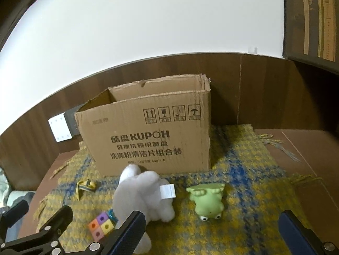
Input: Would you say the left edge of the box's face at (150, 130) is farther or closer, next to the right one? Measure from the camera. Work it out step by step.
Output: Normal (right, down, forward): x=-0.14, y=0.48, z=-0.87
Result: farther
